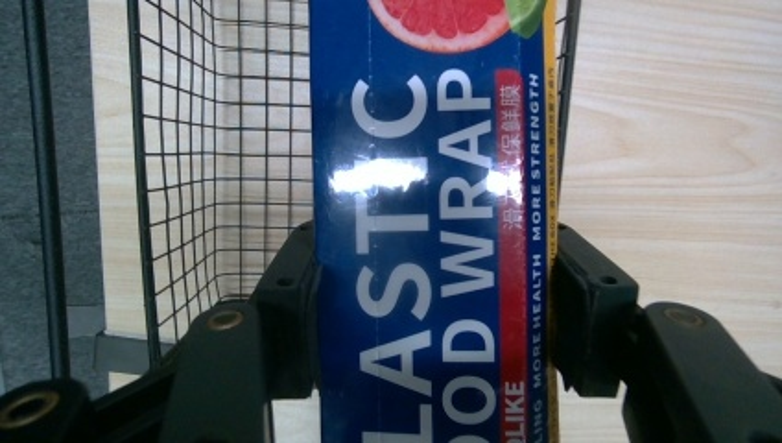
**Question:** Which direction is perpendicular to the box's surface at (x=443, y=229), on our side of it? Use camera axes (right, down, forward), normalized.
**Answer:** [-0.04, 0.05, -1.00]

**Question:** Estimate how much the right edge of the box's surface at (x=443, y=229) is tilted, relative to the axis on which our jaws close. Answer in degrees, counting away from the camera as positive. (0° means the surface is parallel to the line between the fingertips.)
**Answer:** -3

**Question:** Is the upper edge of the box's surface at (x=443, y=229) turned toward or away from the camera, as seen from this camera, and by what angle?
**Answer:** 4 degrees toward

